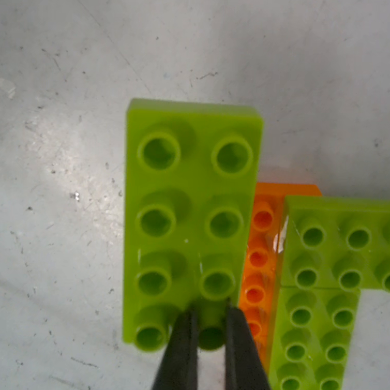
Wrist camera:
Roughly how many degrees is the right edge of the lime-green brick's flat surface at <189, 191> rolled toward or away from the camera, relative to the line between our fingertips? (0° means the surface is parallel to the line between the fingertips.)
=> away from the camera by 6 degrees
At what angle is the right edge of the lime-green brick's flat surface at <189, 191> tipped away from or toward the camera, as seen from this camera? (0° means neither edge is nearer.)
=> away from the camera by 2 degrees
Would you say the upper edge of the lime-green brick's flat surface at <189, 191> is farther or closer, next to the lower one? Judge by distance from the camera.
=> closer
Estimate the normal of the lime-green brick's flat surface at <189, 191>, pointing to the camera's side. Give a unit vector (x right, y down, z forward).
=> x=0.05, y=0.42, z=-0.90
